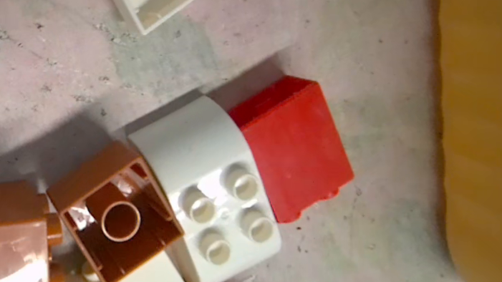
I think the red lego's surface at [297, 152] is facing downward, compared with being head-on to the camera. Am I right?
yep
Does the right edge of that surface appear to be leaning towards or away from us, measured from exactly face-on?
away
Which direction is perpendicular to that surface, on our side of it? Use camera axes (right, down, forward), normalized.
[0.56, 0.25, -0.79]
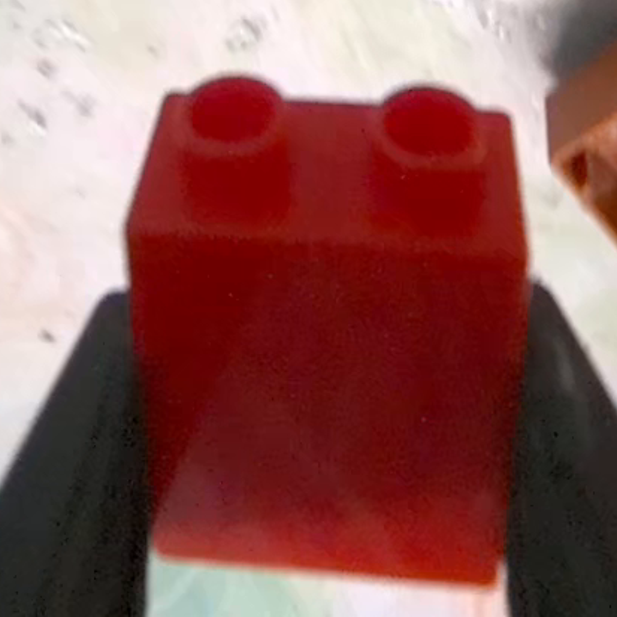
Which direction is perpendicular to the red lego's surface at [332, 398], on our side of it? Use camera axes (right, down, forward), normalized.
[-0.07, 0.69, -0.72]
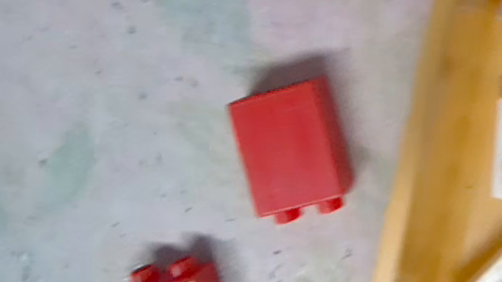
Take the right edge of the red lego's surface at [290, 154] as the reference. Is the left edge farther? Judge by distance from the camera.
yep
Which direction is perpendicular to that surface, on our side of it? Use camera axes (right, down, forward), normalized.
[-0.37, 0.22, -0.90]
